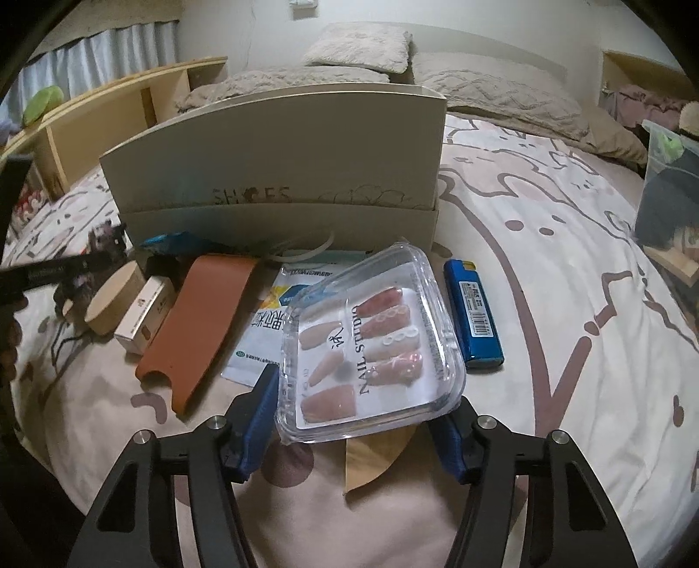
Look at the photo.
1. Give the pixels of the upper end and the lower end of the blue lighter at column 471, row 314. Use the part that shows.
column 452, row 258 and column 486, row 371
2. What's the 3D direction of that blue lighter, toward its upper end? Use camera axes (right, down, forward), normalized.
(0.07, -0.67, 0.74)
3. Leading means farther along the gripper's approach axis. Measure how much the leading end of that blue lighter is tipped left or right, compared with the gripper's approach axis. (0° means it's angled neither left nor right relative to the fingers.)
4 degrees right
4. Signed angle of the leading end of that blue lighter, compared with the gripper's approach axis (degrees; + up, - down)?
31
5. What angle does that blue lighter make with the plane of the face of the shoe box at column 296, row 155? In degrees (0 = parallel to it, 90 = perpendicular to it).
83 degrees
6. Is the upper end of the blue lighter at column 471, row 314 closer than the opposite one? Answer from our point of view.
Nope
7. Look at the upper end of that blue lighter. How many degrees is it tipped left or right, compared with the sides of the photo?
16 degrees left
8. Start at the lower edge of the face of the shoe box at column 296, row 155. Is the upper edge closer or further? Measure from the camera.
Closer
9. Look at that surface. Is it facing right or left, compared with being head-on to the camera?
Left
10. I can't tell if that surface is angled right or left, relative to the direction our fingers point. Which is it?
Left
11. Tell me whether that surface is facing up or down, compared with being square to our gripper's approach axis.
Down
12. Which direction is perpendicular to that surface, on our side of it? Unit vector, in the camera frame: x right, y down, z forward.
(-0.20, 0.67, -0.72)
